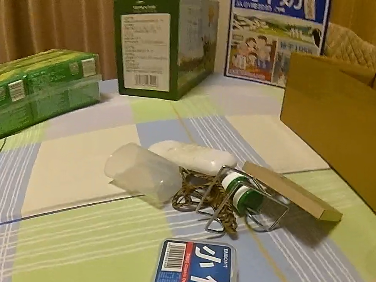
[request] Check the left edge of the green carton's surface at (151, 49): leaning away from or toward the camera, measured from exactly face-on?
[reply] away
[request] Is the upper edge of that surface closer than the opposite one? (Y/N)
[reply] Y
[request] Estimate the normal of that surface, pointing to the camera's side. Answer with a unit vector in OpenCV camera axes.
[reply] x=-0.32, y=0.42, z=-0.85
